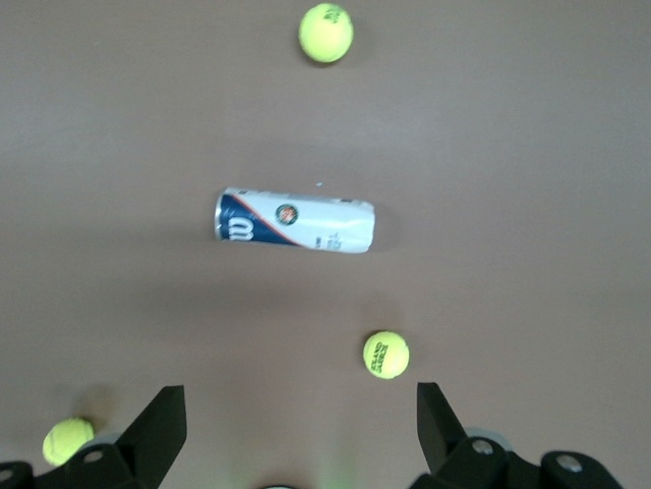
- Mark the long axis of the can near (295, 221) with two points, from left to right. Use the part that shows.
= (215, 210) and (373, 233)
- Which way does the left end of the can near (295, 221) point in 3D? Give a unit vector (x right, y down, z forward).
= x=-0.99, y=-0.14, z=-0.05
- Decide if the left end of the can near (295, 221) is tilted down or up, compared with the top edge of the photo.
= Up.
